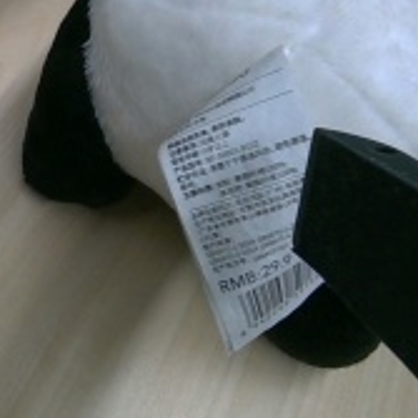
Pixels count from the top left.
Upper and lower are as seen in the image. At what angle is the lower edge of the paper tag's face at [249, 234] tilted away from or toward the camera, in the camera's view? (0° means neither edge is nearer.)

20 deg away

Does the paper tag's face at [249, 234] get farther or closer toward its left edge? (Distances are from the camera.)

closer

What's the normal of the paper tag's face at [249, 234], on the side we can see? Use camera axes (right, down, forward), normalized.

x=0.16, y=0.30, z=-0.94

